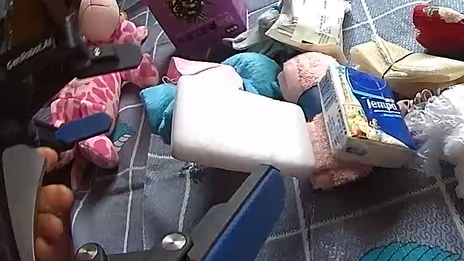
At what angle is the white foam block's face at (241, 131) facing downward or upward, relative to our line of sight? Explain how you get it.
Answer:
Normal (right, down, forward): (0.31, -0.53, -0.79)
Result: 34° upward
